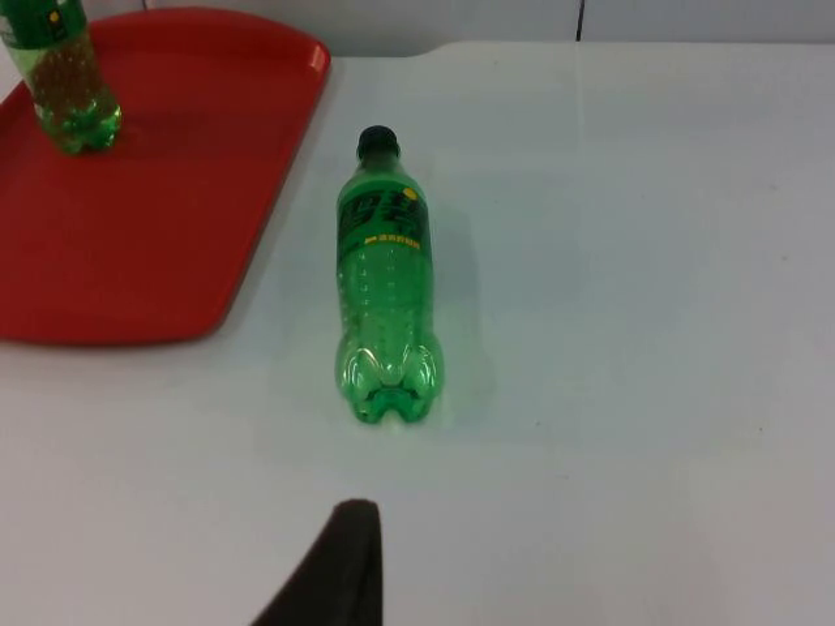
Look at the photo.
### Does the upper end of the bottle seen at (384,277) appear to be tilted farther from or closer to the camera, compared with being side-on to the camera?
farther

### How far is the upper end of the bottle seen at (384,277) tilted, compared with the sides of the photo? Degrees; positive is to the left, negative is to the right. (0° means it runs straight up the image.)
2

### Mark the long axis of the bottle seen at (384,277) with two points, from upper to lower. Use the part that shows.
(380,127) and (388,422)

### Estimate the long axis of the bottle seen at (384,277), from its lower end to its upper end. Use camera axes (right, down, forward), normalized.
x=-0.04, y=-0.82, z=0.57

